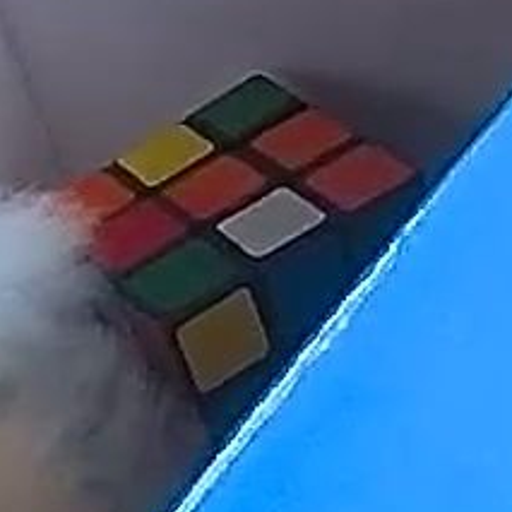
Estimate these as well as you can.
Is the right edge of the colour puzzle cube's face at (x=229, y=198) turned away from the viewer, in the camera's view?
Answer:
No
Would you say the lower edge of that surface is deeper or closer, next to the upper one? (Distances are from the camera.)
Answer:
Closer
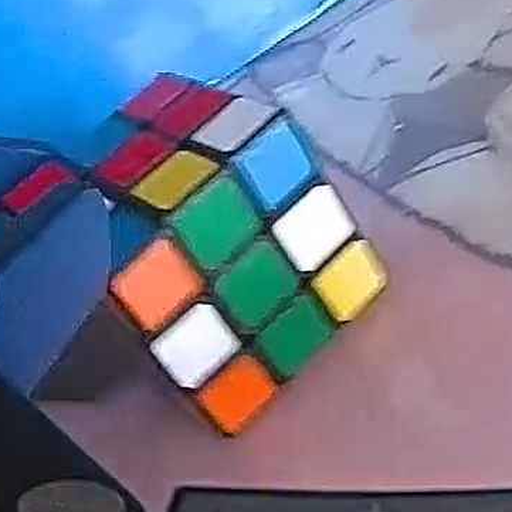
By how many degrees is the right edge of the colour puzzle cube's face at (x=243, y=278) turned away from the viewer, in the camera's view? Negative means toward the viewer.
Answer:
34
